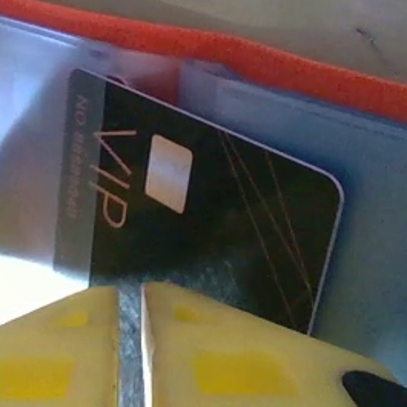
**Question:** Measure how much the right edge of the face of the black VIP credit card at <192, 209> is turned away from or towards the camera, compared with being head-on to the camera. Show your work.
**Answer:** Normal (right, down, forward): (-0.55, 0.30, -0.78)
Result: Towards by 36 degrees.

